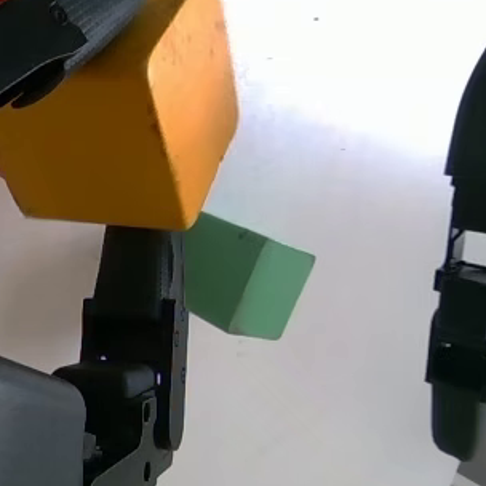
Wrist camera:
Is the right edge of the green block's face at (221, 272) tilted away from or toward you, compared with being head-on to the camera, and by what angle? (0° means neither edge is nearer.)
Toward me by 33 degrees.
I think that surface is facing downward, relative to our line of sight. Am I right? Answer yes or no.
No.
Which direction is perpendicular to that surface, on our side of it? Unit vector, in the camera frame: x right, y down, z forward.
(-0.51, -0.24, -0.83)
